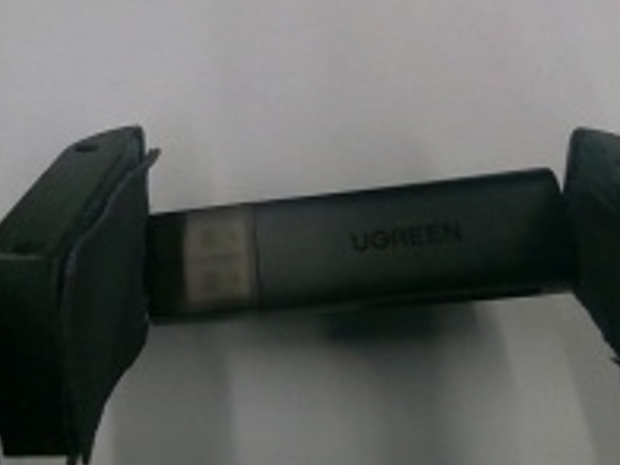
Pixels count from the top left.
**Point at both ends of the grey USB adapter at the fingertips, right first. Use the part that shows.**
column 567, row 228 and column 146, row 269

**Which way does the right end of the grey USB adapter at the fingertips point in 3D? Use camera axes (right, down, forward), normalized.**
x=1.00, y=-0.10, z=0.02

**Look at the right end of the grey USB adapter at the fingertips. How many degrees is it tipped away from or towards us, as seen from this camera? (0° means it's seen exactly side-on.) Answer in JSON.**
{"direction": "away", "degrees": 5}

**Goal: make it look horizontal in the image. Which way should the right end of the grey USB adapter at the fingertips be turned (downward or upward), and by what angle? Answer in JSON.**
{"turn": "down", "degrees": 5}

